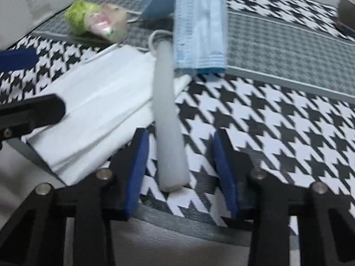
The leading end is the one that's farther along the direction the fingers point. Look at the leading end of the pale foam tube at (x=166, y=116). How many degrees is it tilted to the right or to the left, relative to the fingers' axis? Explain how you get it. Ends: upper (x=161, y=40); lower (x=173, y=191)
Axis, lower to upper (right, down, forward): [-0.10, -0.87, 0.48]
Fingers: [0.01, -0.49, 0.87]
Result: to the left by 7°
